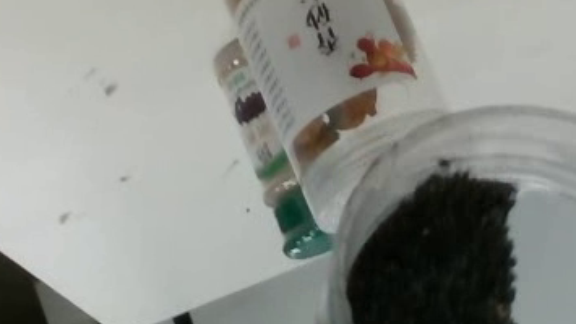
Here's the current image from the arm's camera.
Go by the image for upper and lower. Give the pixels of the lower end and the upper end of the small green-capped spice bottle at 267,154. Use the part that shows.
310,258 and 222,45

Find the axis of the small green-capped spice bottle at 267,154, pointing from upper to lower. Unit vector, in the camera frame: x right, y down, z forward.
(0.36, 0.87, -0.34)

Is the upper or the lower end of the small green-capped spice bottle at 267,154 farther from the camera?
Upper.

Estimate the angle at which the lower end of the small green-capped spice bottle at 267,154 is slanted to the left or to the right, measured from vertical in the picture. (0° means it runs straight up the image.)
22° right.

